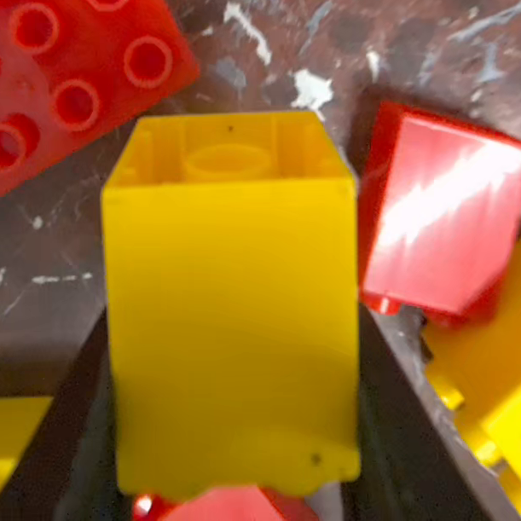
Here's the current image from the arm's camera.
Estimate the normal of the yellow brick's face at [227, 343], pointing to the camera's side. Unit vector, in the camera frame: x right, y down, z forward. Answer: (0.06, 0.44, -0.90)
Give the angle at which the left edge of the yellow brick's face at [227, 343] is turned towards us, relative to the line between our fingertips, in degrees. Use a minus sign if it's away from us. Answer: 1
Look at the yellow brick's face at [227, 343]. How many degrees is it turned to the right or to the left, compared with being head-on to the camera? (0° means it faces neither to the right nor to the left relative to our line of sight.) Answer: 0°.
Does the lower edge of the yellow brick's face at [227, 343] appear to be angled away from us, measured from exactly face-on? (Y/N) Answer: Y
